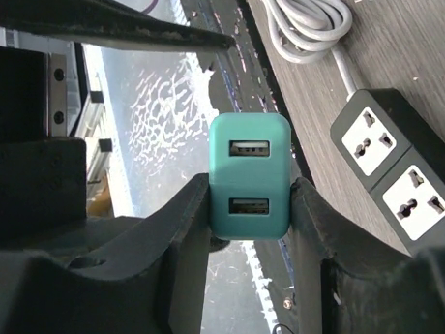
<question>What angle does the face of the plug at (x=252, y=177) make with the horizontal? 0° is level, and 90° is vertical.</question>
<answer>54°</answer>
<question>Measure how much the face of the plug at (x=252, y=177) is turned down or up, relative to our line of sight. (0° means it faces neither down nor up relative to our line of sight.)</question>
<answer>7° down</answer>
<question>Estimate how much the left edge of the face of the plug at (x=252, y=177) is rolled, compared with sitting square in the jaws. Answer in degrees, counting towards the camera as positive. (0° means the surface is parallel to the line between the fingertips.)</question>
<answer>-1</answer>
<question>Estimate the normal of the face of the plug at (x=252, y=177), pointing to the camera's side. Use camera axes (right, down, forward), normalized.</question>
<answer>(-0.10, 0.10, -0.99)</answer>
